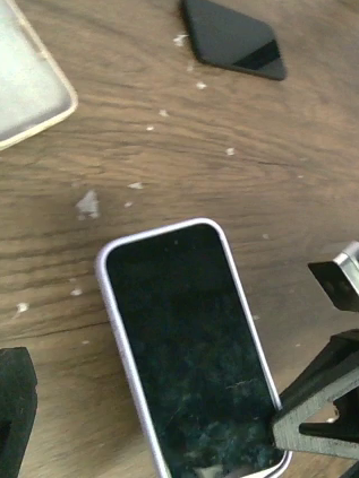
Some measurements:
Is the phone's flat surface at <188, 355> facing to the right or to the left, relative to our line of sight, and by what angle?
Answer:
Right by 19 deg.
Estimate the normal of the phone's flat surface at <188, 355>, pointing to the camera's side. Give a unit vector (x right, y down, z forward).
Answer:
x=0.30, y=-0.14, z=-0.94
